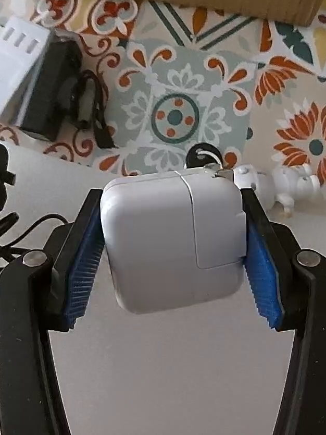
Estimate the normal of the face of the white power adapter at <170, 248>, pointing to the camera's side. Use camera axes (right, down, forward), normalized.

x=0.16, y=0.22, z=-0.96

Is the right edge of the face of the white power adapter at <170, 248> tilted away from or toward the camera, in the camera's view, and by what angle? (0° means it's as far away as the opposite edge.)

11° away

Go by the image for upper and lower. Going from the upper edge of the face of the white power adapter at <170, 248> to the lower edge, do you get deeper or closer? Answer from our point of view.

deeper

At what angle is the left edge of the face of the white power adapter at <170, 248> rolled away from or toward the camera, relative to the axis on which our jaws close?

10° toward

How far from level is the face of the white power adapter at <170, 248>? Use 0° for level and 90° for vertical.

20°

